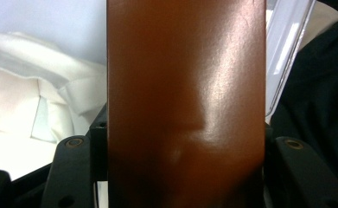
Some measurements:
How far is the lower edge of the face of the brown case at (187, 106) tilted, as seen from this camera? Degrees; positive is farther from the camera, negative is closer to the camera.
3
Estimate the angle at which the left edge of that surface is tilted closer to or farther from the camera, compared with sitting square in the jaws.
1 deg farther
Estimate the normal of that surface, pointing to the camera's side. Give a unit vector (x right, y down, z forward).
(0.05, 0.05, -1.00)
